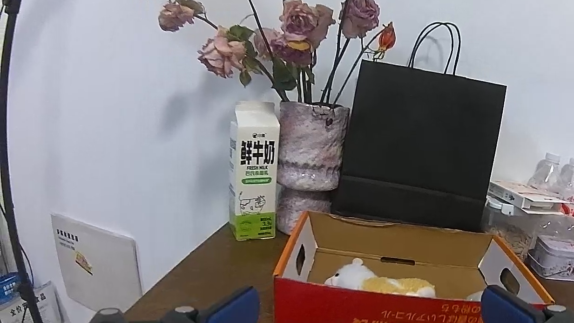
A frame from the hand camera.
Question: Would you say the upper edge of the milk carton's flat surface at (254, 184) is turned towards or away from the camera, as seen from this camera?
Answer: towards the camera

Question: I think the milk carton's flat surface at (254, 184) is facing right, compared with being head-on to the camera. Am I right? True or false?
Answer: true

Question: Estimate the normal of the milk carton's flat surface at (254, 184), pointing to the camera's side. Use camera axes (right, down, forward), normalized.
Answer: (0.32, 0.21, -0.93)

